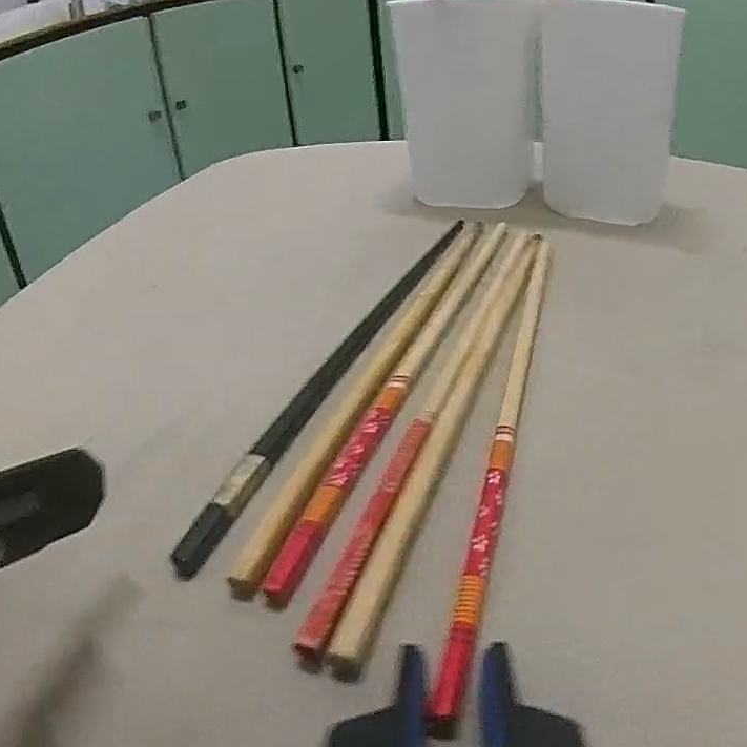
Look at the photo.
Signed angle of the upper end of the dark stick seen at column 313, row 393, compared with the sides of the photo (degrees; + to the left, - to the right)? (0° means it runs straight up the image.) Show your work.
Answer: Ends: upper column 462, row 223; lower column 177, row 574
Result: -39
